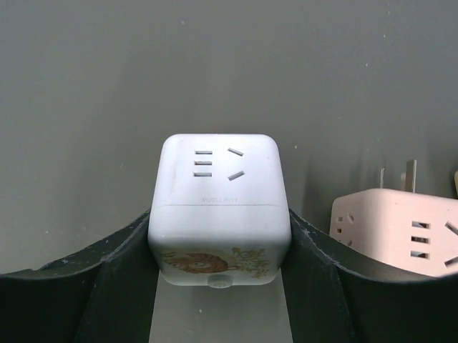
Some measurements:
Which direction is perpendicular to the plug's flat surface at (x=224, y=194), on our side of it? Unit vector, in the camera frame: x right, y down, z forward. x=0.04, y=-0.56, z=-0.83
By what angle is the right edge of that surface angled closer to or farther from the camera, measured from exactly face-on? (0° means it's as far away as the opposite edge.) farther by 2°
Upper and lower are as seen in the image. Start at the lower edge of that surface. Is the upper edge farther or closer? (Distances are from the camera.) farther
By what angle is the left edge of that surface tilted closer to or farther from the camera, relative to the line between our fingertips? closer by 1°
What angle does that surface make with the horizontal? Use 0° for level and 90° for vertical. 23°
